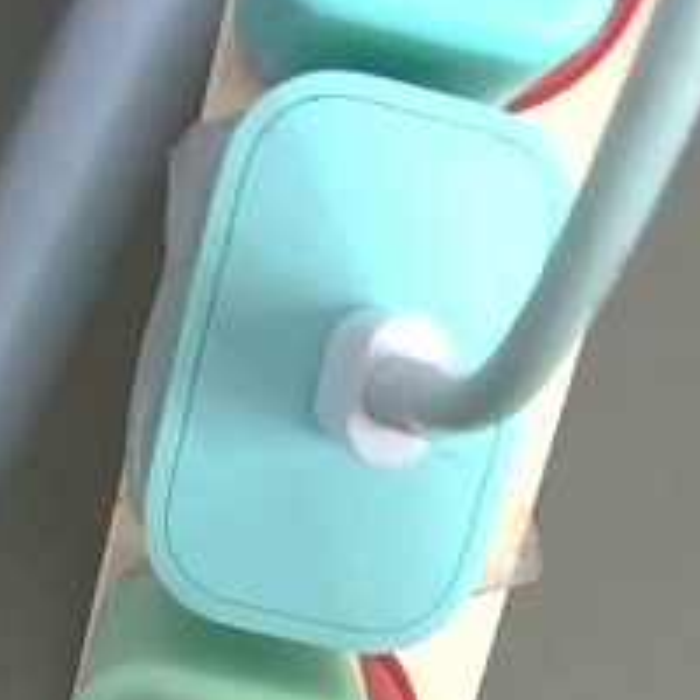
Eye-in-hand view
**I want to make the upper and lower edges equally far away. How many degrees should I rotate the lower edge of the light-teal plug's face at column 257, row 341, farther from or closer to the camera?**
turn it 5° closer to the camera

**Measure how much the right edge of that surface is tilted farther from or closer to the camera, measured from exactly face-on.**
5° farther

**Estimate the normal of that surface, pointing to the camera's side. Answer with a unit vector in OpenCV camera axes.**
(0.15, 0.09, -0.98)

